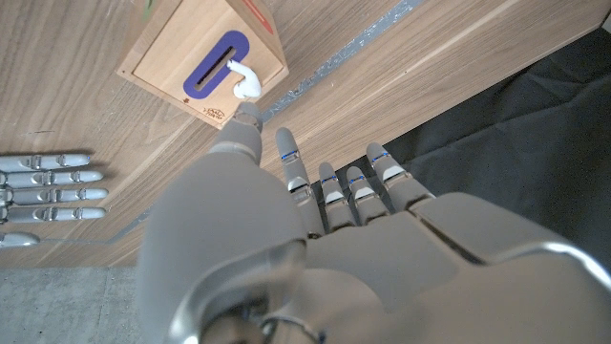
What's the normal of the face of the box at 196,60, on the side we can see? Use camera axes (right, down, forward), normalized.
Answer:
x=0.24, y=0.84, z=-0.48
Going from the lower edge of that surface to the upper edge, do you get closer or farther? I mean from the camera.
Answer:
Closer
